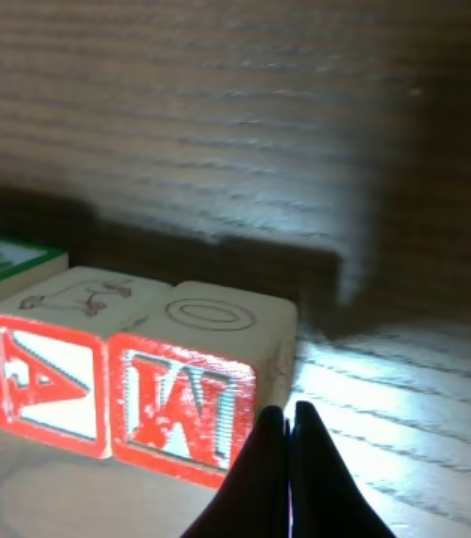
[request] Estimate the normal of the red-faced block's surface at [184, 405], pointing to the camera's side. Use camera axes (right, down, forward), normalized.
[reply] [-0.33, 0.25, -0.91]
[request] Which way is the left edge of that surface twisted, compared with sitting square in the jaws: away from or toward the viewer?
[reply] away from the viewer
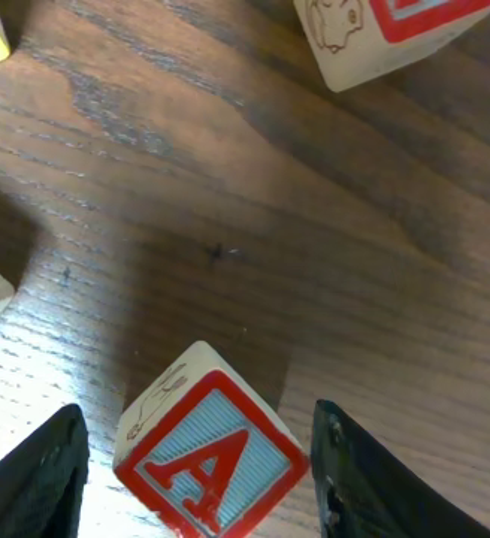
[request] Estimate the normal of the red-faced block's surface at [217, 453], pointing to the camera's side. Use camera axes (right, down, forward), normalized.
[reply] [0.14, -0.06, -0.99]
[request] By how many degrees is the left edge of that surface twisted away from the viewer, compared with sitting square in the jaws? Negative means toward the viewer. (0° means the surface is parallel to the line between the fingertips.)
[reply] -2
